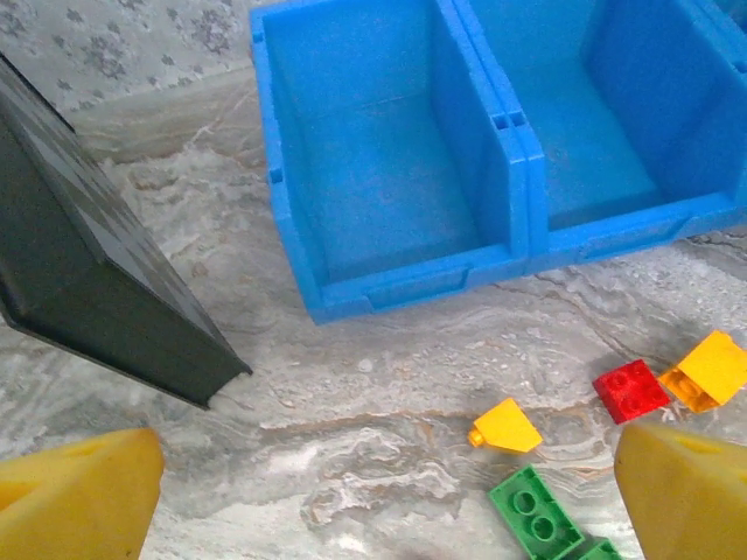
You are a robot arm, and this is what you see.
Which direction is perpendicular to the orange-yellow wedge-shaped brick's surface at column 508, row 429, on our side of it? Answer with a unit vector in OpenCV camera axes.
(-0.17, -0.41, -0.90)

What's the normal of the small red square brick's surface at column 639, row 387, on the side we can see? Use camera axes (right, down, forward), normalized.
(-0.15, -0.40, -0.90)

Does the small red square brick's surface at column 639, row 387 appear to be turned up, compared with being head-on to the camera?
Yes

